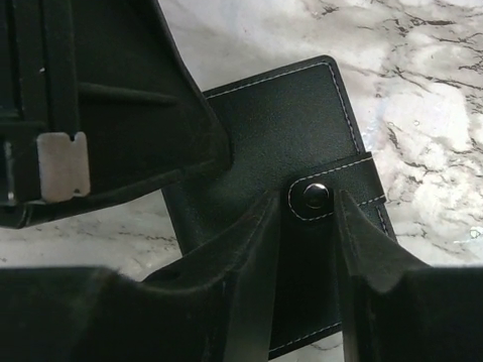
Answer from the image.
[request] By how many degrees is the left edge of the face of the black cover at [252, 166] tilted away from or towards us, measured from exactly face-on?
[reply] 3 degrees away from us
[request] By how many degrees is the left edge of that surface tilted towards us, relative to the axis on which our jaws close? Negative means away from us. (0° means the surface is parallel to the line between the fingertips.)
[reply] 7
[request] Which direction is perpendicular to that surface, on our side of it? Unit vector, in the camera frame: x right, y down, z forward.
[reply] x=-0.08, y=0.02, z=-1.00
